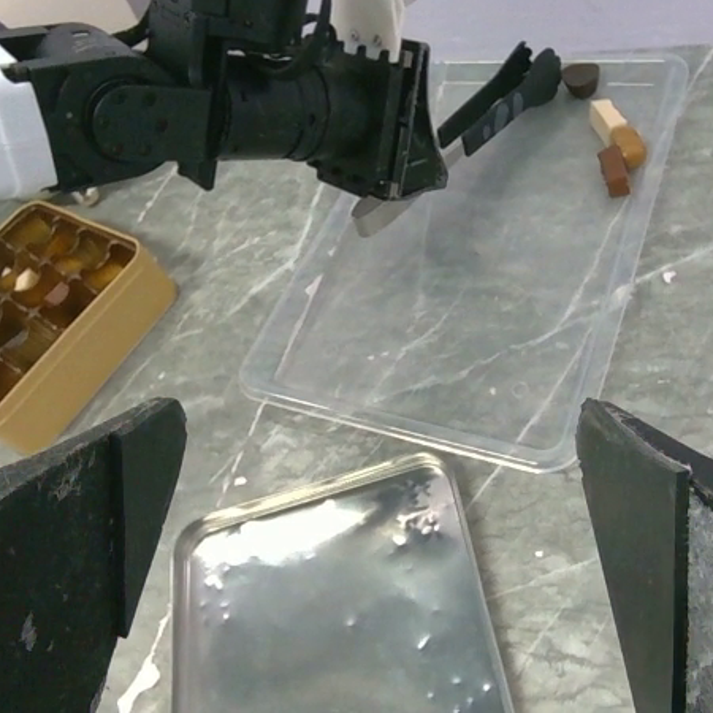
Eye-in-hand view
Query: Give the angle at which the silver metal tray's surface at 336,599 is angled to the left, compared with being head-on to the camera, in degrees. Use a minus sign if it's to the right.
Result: 22
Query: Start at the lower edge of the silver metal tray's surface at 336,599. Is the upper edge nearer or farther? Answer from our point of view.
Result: farther
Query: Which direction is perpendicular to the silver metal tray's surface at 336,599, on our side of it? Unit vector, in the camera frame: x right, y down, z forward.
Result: (-0.33, -0.54, -0.77)
